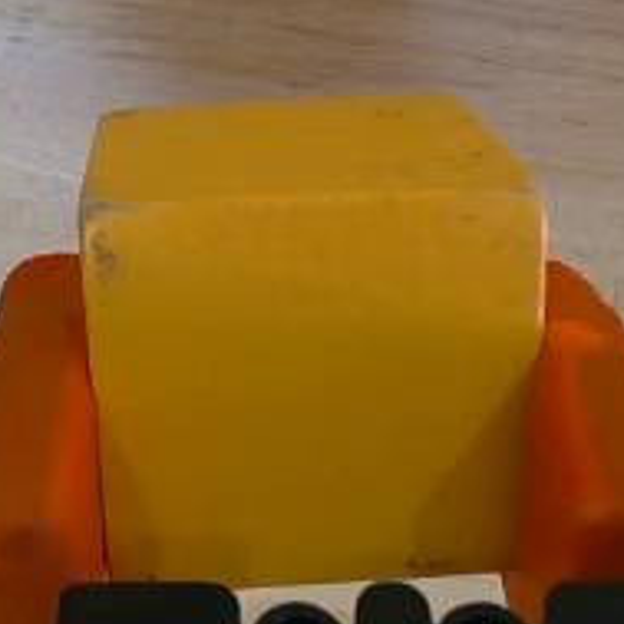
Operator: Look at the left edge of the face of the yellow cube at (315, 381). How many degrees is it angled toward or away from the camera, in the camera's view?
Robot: Toward the camera by 7°.
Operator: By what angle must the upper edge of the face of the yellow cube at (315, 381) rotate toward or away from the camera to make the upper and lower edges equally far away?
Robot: Turn it away from the camera by 29°.
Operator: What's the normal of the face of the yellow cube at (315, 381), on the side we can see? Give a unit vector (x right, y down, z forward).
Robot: (0.11, 0.44, -0.89)
